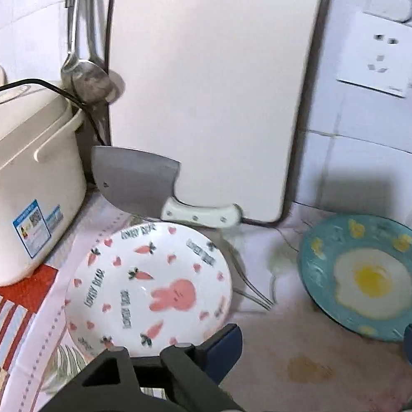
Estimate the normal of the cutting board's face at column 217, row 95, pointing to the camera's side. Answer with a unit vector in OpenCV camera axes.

[-0.35, 0.50, -0.80]

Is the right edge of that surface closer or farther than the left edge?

Closer

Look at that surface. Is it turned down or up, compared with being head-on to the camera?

Down

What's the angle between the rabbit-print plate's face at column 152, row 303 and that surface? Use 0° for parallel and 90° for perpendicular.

81°

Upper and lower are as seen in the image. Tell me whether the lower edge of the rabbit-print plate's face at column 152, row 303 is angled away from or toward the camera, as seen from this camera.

Toward the camera

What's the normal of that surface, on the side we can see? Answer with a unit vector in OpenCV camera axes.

[-0.06, -0.76, -0.65]

